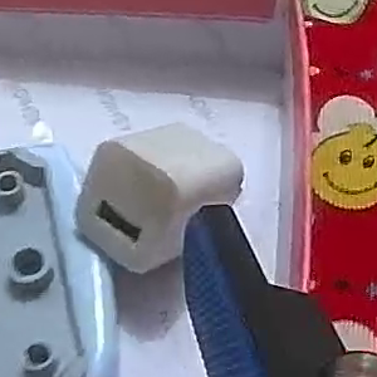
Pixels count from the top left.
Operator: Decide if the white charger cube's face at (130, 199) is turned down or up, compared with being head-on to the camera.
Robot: down
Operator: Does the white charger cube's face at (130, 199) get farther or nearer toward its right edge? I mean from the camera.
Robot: nearer
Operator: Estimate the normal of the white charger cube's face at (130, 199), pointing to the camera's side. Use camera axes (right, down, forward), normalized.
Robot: (-0.42, 0.21, -0.88)
